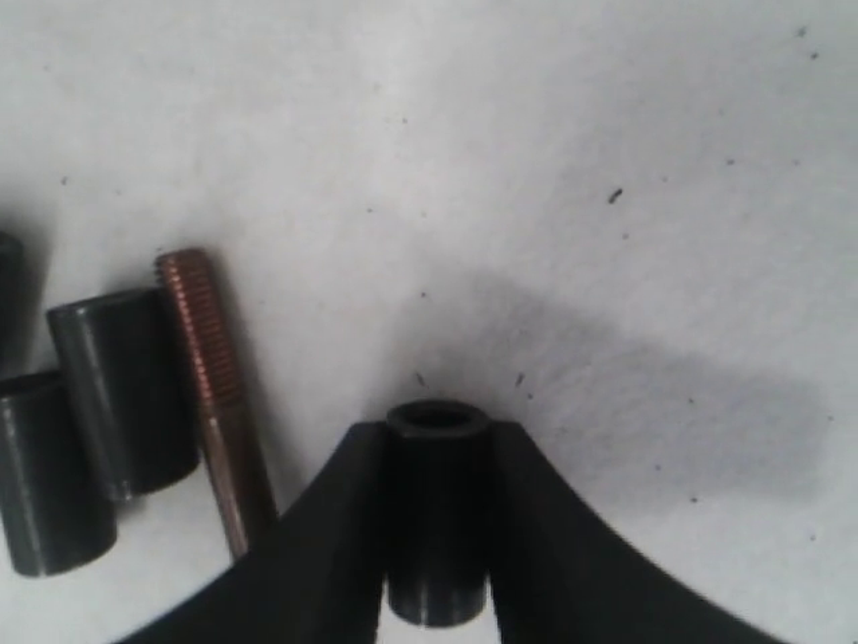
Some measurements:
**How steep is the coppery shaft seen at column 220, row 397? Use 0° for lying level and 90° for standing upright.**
6°.

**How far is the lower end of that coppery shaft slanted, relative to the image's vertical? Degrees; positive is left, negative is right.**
-14

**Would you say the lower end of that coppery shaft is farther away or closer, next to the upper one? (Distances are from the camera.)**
Farther away.

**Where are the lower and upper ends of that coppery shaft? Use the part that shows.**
column 257, row 551 and column 183, row 250

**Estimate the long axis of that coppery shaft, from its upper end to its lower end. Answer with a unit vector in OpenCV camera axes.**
(0.21, 0.97, 0.12)

